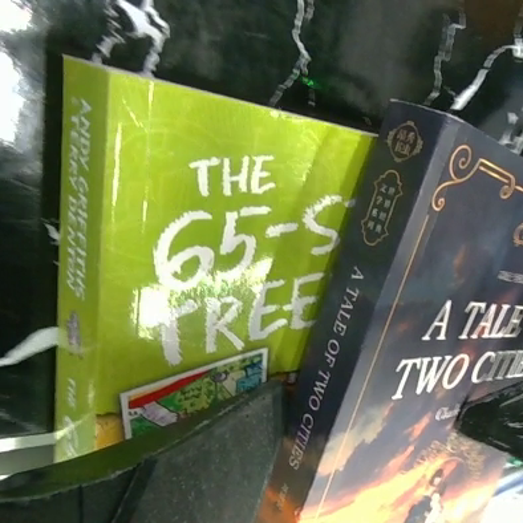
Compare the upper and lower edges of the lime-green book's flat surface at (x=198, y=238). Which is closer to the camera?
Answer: upper
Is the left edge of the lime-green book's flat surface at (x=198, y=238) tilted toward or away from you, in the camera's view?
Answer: toward
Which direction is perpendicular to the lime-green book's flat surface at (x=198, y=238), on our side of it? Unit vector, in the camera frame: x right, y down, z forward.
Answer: [0.49, 0.31, -0.81]
